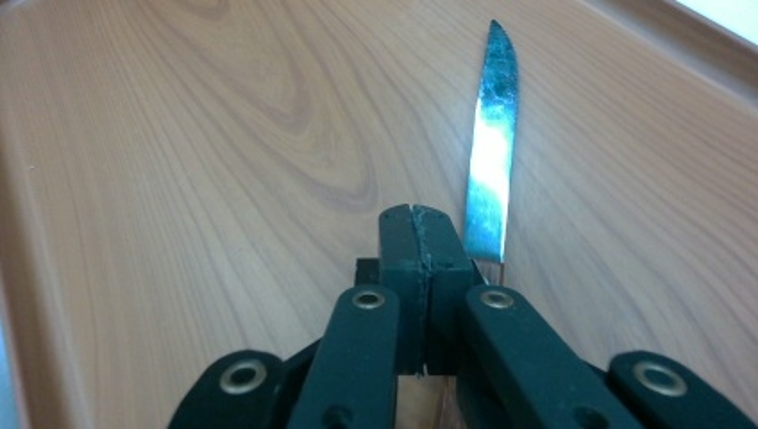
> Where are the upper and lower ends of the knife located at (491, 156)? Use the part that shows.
(504, 20) and (480, 279)
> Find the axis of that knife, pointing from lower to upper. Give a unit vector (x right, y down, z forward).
[0.19, -0.90, 0.39]
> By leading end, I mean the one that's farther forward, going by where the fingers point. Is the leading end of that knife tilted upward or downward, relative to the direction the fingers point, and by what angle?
Up by 49 degrees.
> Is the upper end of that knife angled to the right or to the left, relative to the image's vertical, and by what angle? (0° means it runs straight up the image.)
Right by 5 degrees.
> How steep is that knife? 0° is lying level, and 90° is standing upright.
0 degrees.
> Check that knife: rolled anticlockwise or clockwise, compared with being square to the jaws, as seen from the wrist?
Clockwise.
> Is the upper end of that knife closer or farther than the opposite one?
Farther.
